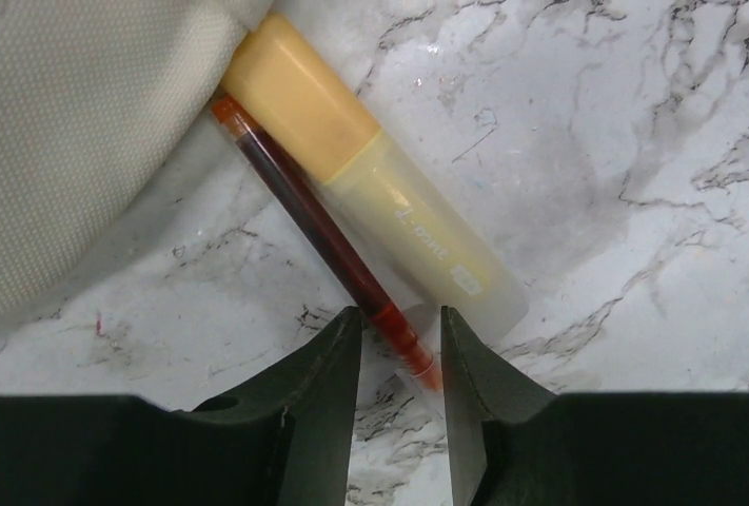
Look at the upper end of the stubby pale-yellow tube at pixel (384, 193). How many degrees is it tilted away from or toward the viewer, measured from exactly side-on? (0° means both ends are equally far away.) 17° toward
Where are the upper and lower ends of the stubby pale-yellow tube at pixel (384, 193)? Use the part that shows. (242, 40) and (509, 329)
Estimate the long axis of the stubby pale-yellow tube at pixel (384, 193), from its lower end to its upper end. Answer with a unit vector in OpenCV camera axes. (-0.67, -0.67, -0.32)
